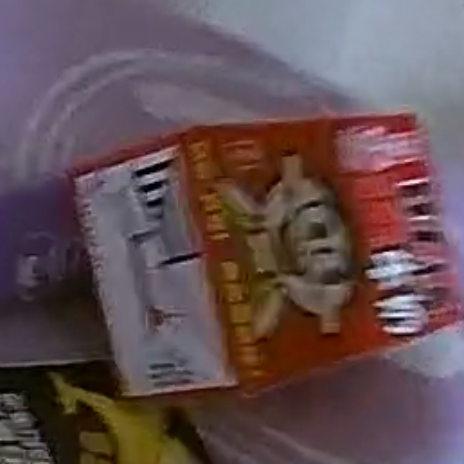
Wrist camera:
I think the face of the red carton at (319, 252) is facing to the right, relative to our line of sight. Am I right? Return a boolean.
True
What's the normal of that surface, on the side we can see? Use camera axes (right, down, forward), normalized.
(0.73, -0.23, -0.64)
